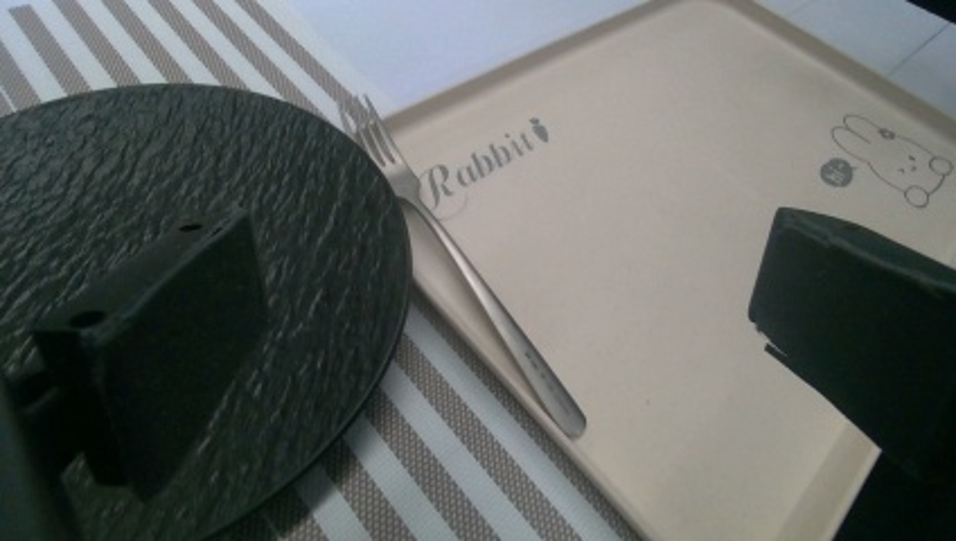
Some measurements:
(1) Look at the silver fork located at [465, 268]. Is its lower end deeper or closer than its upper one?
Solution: Closer.
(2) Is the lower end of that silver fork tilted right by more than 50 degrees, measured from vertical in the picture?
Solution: No.
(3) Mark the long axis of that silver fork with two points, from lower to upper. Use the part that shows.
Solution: [580, 433] and [347, 100]
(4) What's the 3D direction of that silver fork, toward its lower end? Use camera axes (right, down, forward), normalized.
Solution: [0.54, 0.77, -0.34]
